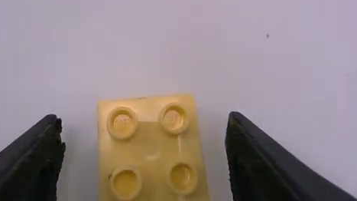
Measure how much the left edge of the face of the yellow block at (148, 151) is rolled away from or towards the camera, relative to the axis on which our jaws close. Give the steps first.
Normal (right, down, forward): x=0.19, y=-0.15, z=-0.97
Line between the fingertips: x=0.99, y=-0.02, z=0.10
Result: towards the camera by 5 degrees
